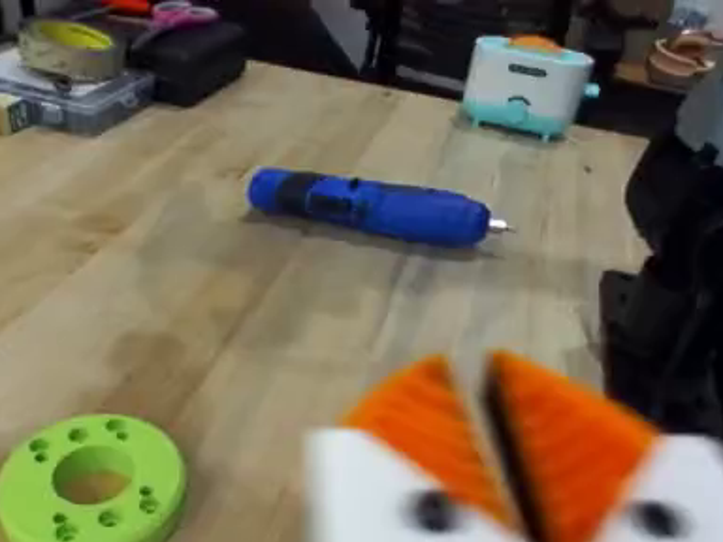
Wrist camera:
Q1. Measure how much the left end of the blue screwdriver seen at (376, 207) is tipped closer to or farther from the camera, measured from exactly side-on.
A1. 5 degrees farther from the camera

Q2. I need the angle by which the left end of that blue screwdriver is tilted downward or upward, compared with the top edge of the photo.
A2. 11 degrees upward

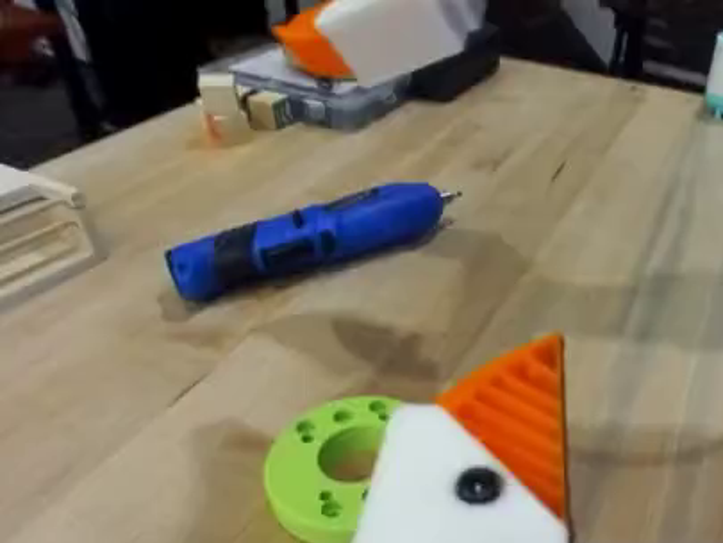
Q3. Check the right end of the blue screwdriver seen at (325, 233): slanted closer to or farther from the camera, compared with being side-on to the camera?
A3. Farther from the camera

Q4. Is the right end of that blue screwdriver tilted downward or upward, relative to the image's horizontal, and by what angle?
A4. 16 degrees upward

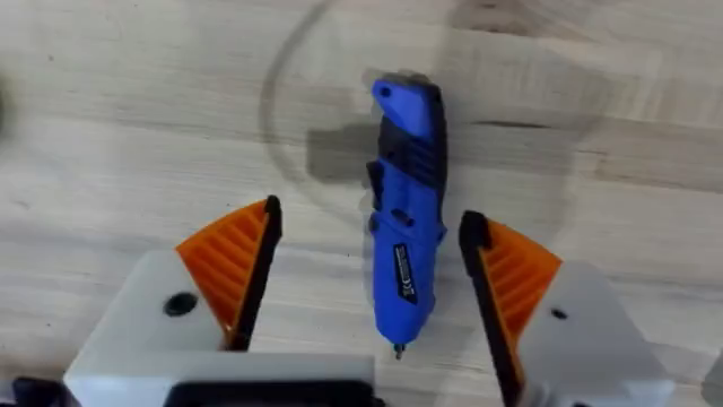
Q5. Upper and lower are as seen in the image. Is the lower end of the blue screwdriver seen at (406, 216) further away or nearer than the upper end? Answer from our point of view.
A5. Further away

